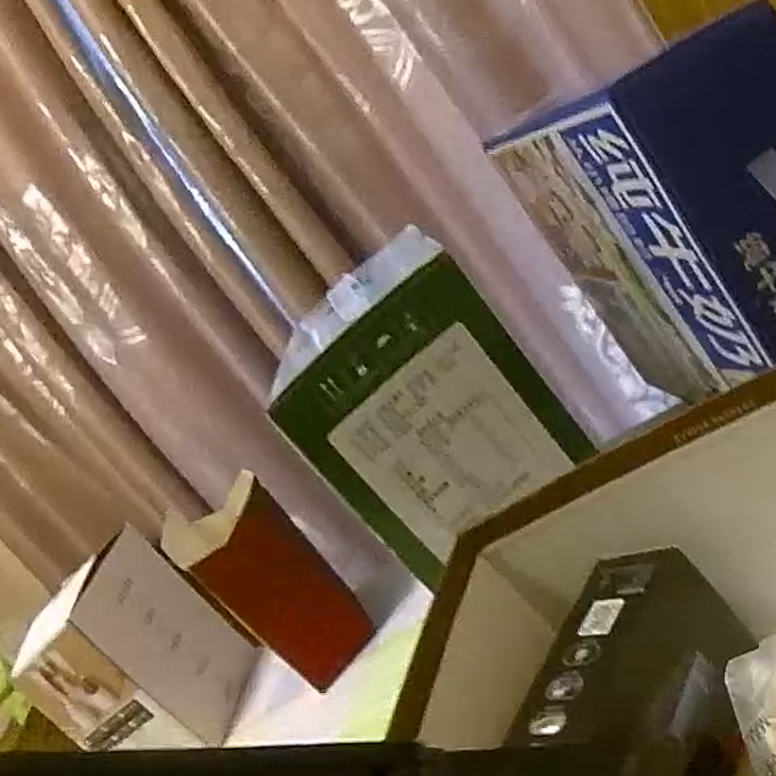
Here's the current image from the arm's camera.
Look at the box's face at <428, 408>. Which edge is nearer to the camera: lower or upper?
upper
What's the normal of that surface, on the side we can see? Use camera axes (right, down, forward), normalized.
(0.03, 0.22, -0.98)
